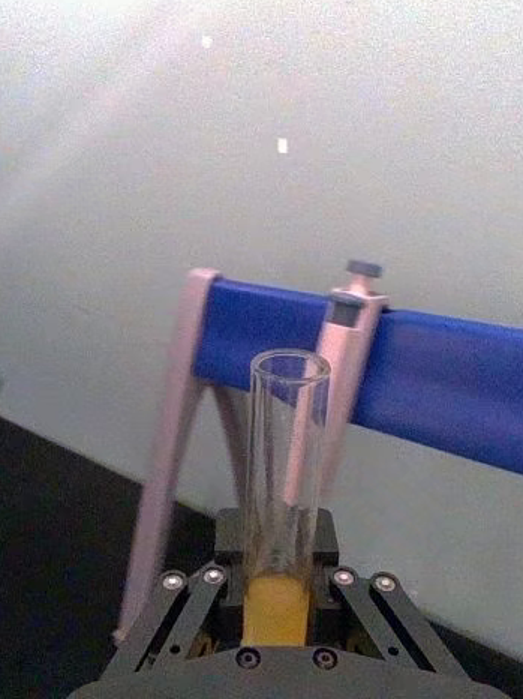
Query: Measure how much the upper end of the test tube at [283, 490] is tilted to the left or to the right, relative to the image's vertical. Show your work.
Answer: Ends: upper [293, 349]; lower [273, 647]
Result: 4° to the right.
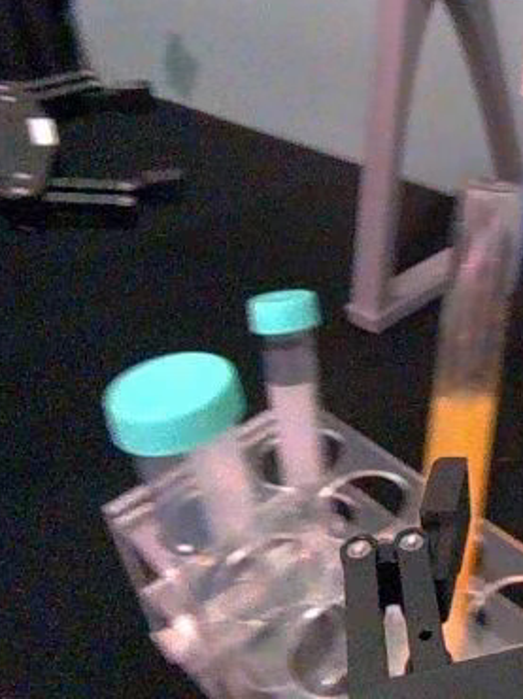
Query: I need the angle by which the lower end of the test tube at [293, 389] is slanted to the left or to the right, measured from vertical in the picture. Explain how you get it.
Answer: Ends: lower [307, 490]; upper [280, 291]
Result: 8° to the right.
